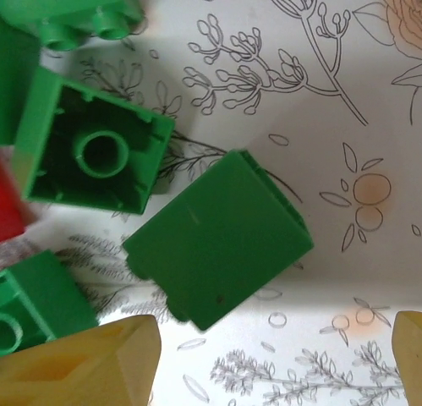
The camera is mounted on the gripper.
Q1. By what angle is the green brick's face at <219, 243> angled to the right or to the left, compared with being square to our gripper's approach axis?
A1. 0 deg

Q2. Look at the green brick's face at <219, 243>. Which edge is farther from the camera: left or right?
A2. Left

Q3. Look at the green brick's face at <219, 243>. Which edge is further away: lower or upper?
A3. Lower

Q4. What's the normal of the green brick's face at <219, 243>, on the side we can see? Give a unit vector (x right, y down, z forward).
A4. (-0.17, 0.18, -0.97)

